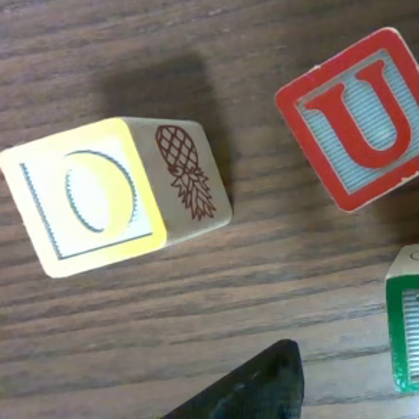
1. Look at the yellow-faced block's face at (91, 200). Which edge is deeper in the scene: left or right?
the left edge
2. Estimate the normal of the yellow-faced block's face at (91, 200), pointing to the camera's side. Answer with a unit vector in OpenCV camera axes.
x=-0.42, y=0.16, z=-0.89
